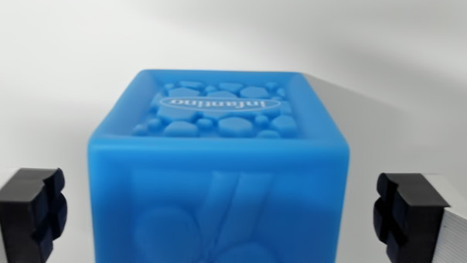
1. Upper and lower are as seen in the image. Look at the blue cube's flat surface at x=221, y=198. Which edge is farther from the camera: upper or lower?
lower
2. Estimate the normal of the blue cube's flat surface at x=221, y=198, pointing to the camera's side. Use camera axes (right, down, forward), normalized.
(0.01, 0.38, -0.92)
